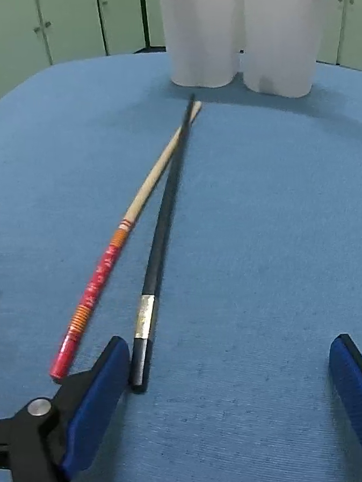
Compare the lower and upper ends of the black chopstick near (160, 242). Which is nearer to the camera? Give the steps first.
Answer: Ends: upper (194, 95); lower (136, 392)
Axis, lower to upper (right, down, forward): [0.11, -0.75, 0.65]
Result: lower
